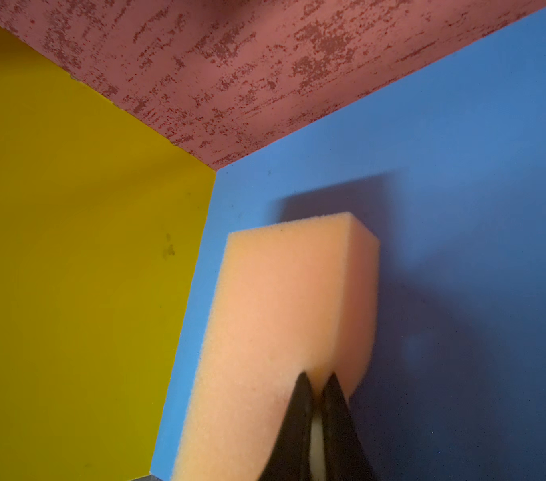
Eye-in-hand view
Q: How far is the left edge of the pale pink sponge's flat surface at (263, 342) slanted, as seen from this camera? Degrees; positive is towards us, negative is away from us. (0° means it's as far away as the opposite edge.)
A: -43
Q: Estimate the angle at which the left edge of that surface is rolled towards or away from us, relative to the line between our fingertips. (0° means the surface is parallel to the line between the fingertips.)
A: away by 34°
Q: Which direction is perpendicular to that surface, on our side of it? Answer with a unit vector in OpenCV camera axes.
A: (-0.65, -0.34, -0.67)
